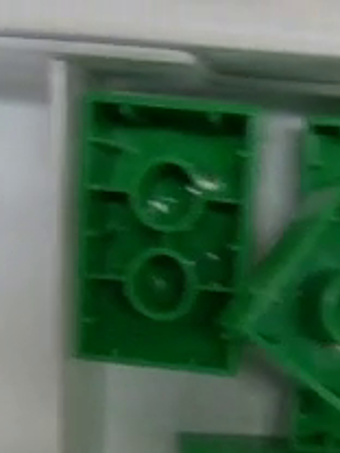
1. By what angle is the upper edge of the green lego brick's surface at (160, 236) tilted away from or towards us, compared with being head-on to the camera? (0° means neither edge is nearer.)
towards by 2 deg
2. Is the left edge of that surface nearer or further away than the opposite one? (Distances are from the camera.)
further away
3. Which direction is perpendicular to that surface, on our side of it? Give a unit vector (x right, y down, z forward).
x=-0.17, y=0.02, z=-0.99
